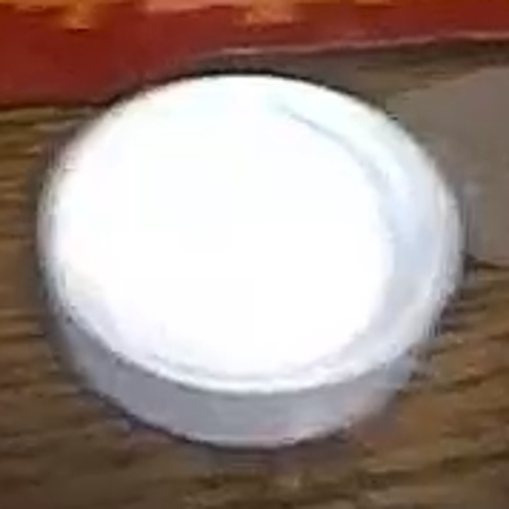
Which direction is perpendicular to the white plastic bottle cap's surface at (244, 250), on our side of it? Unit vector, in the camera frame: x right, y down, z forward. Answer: x=0.10, y=-0.53, z=-0.84
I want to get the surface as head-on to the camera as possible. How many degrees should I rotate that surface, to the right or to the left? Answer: Turn it left by 6°.
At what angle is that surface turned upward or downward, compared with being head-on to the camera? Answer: Up by 32°.
